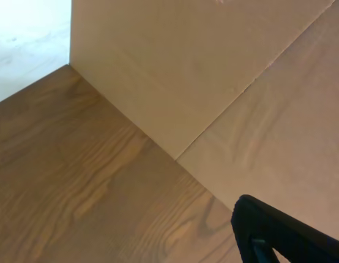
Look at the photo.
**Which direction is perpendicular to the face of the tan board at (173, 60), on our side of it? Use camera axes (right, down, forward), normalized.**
[-0.58, 0.55, -0.60]

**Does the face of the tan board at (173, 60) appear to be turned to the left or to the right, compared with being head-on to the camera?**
left

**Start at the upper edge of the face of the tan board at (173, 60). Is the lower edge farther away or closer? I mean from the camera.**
farther away

